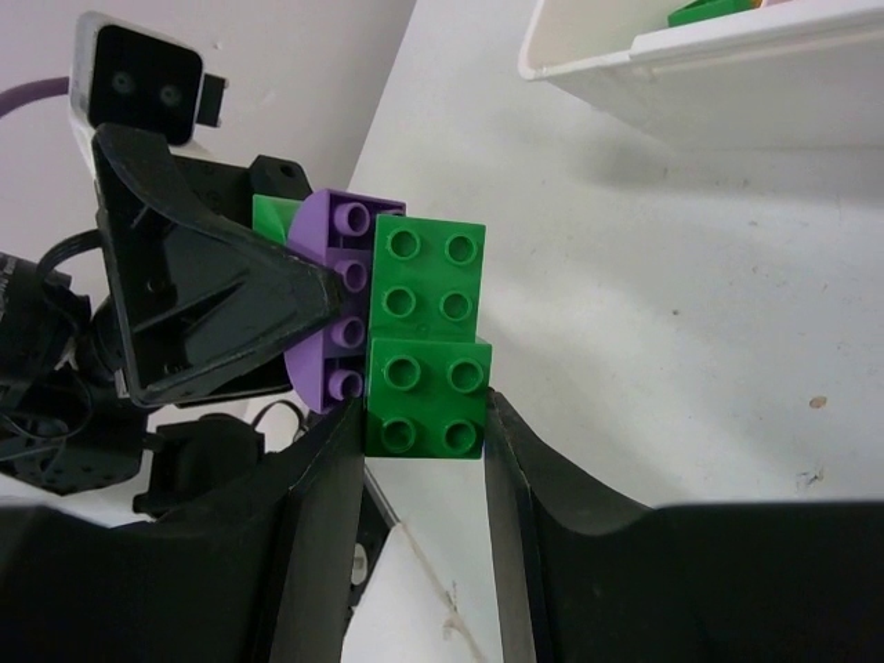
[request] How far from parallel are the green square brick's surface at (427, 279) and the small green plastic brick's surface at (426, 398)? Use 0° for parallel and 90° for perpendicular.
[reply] 5°
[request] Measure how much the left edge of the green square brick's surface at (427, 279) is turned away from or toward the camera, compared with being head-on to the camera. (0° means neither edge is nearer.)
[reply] toward the camera by 9°
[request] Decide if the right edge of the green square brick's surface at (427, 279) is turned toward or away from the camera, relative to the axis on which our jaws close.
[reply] away from the camera
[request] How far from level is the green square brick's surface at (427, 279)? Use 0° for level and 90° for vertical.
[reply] 67°
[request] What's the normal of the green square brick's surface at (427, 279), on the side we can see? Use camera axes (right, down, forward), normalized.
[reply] (0.19, -0.01, -0.98)
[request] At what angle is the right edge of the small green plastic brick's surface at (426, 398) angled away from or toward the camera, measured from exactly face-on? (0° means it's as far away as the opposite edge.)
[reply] away from the camera by 5°
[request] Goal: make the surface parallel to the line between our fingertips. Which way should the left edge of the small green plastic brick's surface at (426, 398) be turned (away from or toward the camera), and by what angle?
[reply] turn it away from the camera by 7°
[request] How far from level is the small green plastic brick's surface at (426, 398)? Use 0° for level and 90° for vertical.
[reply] 64°
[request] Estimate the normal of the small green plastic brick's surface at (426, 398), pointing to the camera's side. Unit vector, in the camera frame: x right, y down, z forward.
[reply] (0.11, 0.03, -0.99)
